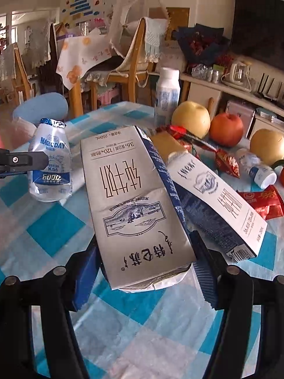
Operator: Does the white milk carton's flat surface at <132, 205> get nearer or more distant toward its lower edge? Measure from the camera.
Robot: Nearer.
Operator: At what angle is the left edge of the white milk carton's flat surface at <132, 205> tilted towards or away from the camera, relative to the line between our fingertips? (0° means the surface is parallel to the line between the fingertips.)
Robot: 3° away.
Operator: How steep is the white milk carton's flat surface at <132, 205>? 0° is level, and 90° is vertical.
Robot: 15°.
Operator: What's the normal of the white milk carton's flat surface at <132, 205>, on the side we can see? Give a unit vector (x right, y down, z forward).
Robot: x=-0.07, y=-0.53, z=-0.84
